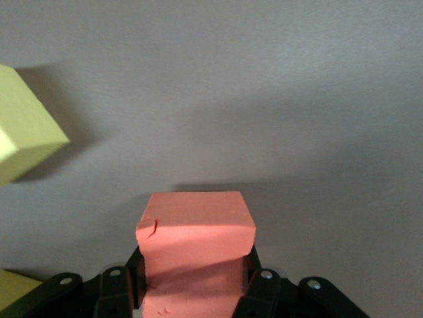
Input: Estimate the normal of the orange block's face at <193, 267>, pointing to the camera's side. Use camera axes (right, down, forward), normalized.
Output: (0.06, 0.23, -0.97)
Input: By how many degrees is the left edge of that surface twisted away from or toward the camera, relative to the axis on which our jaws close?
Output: Toward the camera by 4°
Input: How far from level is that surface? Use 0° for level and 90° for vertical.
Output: 4°
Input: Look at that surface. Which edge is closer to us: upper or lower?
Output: The upper edge
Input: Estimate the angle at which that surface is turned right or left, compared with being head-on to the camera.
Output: Right by 1°
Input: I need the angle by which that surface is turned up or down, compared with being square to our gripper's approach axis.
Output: Down by 9°
